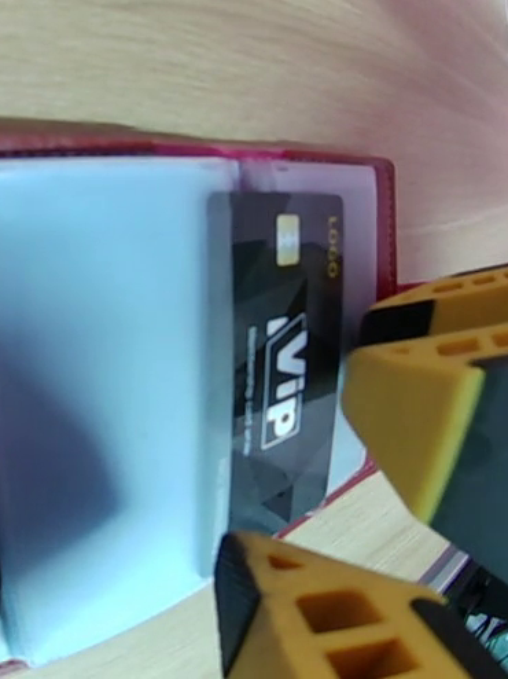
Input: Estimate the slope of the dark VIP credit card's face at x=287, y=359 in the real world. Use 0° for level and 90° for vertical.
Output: 2°
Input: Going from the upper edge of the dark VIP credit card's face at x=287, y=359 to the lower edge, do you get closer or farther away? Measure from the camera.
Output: Farther away
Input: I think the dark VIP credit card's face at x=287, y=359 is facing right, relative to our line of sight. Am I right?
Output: Yes
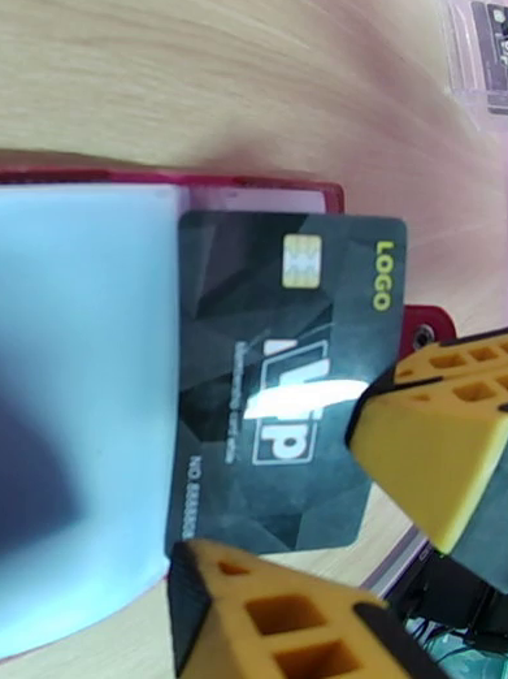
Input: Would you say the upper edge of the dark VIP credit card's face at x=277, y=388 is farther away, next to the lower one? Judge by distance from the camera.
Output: No
